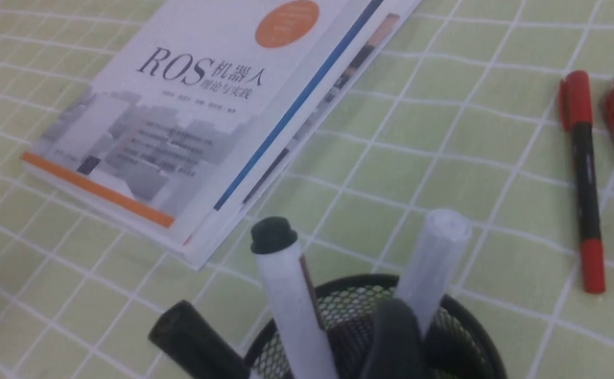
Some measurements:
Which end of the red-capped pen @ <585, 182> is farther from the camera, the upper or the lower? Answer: upper
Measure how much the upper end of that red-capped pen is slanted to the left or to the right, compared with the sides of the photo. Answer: left by 6 degrees
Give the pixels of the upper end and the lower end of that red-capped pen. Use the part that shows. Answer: <572, 71> and <597, 293>
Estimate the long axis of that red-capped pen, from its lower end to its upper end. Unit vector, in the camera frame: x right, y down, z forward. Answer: [0.15, -0.81, 0.57]
